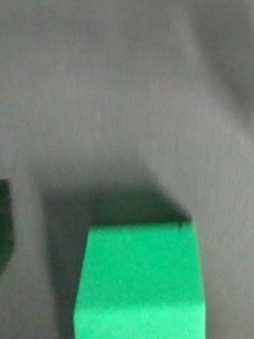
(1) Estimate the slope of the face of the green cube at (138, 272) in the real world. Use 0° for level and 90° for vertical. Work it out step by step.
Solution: Normal (right, down, forward): x=-0.03, y=-0.83, z=-0.56
Up: x=-0.02, y=0.52, z=-0.86
Result: 87°
